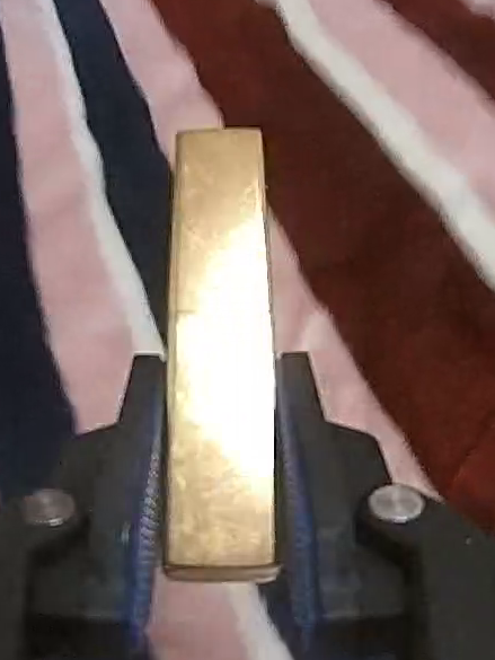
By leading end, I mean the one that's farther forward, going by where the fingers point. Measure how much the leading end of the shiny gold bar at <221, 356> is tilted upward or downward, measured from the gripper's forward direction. Up by 37 degrees
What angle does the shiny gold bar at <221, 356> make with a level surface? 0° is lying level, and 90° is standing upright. 9 degrees
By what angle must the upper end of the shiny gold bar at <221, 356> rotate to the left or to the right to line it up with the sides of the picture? Turn it right by 1 degree
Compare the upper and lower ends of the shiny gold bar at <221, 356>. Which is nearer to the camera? Lower
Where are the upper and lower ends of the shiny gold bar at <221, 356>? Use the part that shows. <218, 129> and <223, 581>
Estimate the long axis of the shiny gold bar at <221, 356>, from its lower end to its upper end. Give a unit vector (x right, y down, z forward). (-0.03, -0.90, 0.44)
